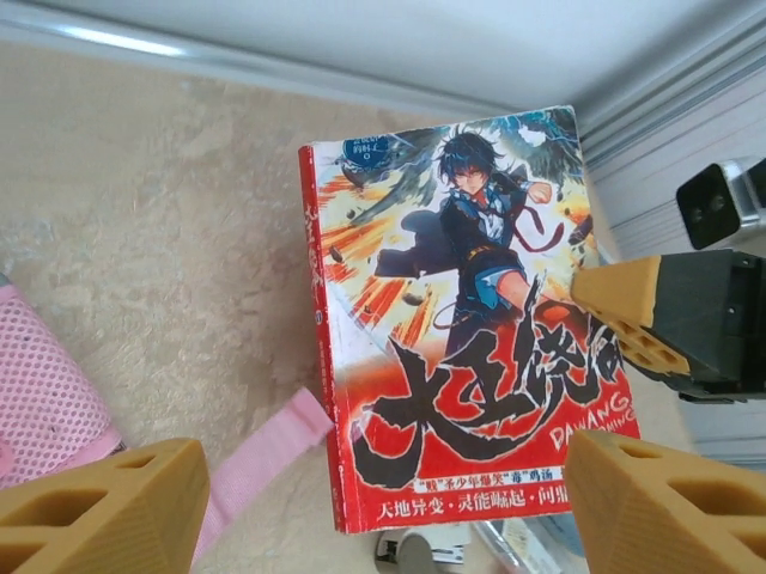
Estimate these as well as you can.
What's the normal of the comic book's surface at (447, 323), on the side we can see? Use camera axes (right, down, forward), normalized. (-0.02, -0.20, -0.98)
